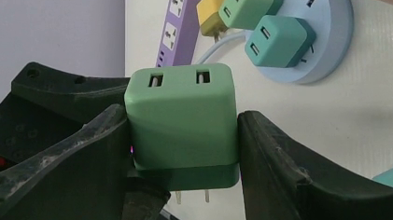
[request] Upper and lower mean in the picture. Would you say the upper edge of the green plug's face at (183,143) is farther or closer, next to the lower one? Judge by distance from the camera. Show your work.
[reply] Normal (right, down, forward): [-0.01, 0.46, -0.89]
Result: Closer
